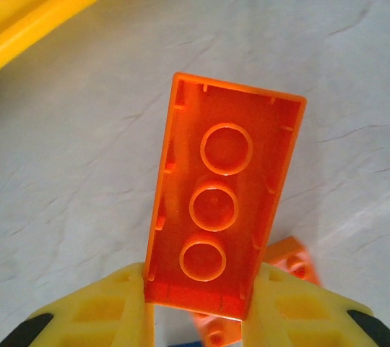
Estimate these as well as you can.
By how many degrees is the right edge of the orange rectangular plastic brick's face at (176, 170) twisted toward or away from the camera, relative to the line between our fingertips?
toward the camera by 1°
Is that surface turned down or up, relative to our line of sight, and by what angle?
down by 10°
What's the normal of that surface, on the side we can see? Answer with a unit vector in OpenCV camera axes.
[-0.01, 0.19, -0.98]
